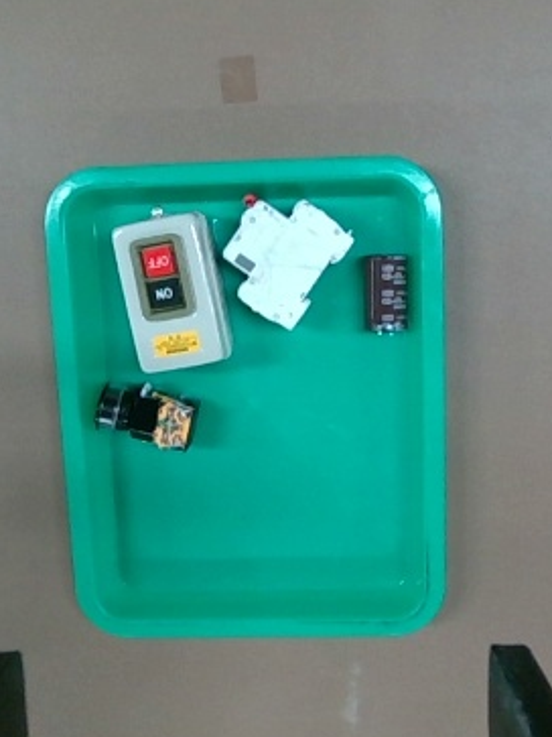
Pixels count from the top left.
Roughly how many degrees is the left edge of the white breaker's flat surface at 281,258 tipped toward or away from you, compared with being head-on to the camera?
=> 4° away.
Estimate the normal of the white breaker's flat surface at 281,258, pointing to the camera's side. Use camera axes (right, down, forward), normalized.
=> [-0.07, 0.15, -0.99]
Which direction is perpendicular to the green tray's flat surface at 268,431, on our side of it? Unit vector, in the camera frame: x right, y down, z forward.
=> [-0.09, 0.18, -0.98]
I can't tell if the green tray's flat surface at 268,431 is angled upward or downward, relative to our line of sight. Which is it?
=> Down.
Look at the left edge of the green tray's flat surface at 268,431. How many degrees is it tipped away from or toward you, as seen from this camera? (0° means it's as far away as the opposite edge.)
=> 6° away.
